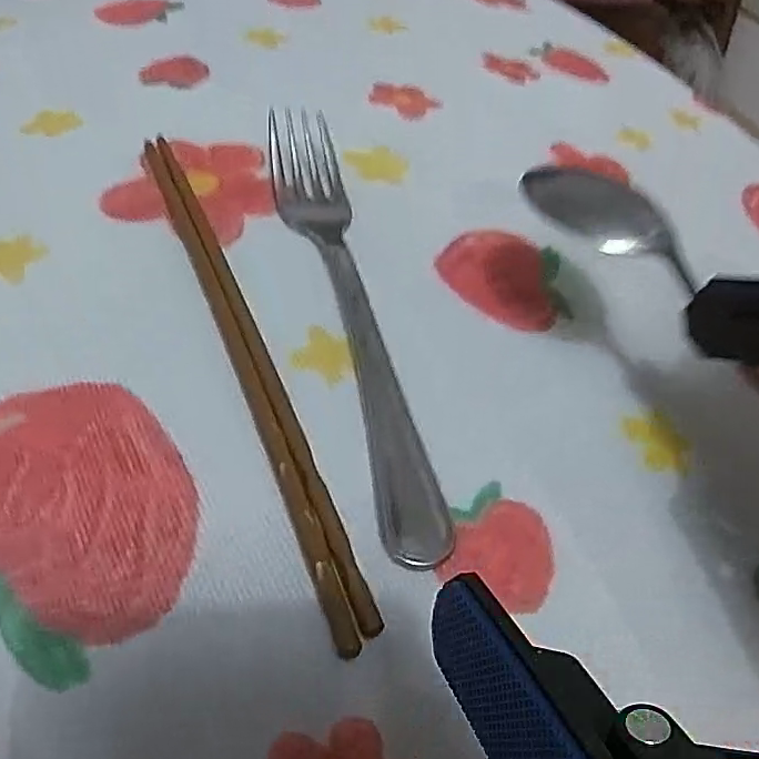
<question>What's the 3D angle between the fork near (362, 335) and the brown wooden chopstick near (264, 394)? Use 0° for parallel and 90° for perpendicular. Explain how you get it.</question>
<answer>Ends: upper (279, 107); lower (428, 569)
Axis, lower to upper (right, down, forward): x=-0.24, y=-0.78, z=0.58
Other ends: upper (155, 139); lower (364, 652)
Other axis, lower to upper: x=-0.41, y=-0.75, z=0.51
Result: 10 deg.</answer>
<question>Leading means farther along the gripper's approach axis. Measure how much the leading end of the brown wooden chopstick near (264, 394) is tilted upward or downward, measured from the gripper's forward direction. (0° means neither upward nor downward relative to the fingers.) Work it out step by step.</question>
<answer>Ends: upper (155, 139); lower (364, 652)
Axis, lower to upper (right, down, forward): x=-0.41, y=-0.75, z=0.51
Fingers: x=-0.31, y=-0.24, z=0.92
Result: 36 deg up.</answer>
